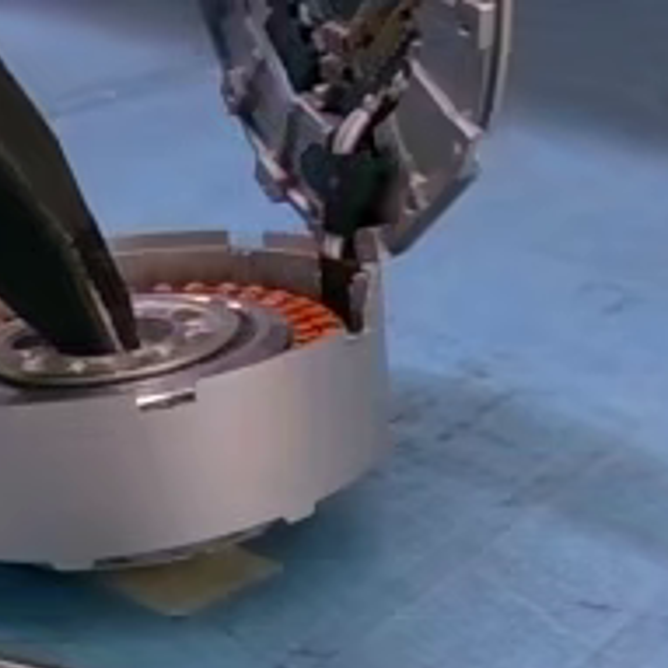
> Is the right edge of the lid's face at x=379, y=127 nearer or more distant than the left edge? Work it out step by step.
Normal (right, down, forward): (-0.63, 0.16, -0.76)
Result: nearer
